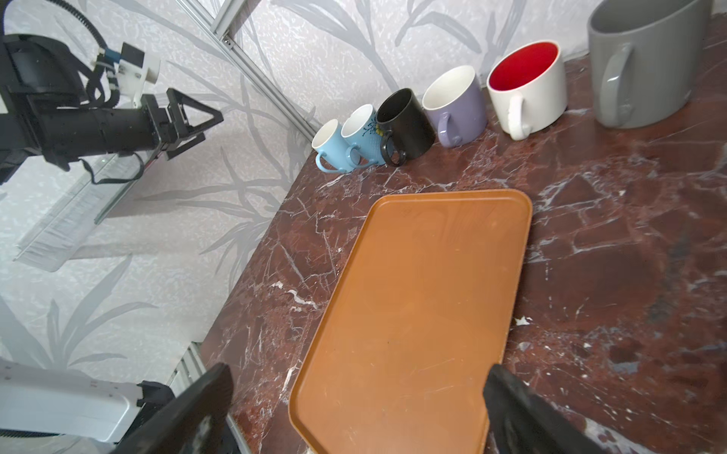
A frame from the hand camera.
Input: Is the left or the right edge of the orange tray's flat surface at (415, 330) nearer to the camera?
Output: the right edge
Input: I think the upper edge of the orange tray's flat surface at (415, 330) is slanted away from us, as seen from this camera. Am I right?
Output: yes
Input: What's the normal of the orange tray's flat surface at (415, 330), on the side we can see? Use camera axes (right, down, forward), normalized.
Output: [-0.59, -0.52, -0.62]
